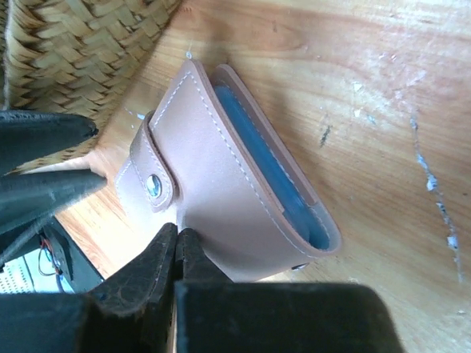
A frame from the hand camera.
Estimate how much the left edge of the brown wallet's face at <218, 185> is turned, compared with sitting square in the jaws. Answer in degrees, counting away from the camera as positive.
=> 48
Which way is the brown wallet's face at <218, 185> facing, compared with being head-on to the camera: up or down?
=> down
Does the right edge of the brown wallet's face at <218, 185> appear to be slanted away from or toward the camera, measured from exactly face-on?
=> toward the camera
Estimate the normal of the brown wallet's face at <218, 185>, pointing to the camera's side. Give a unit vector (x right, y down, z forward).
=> x=-0.67, y=0.24, z=-0.71
